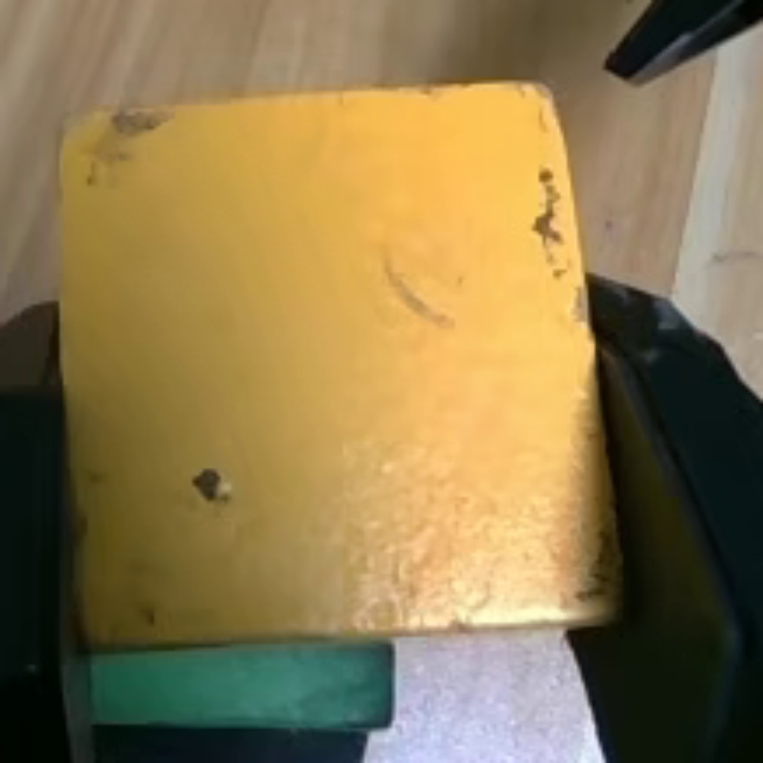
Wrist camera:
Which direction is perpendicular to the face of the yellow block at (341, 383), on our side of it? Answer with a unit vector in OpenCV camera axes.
x=0.07, y=-0.25, z=-0.96
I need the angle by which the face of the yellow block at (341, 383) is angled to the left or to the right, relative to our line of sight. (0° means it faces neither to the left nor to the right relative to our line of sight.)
to the right by 3°
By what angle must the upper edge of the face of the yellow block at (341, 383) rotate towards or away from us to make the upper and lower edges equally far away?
turn it towards us by 15°
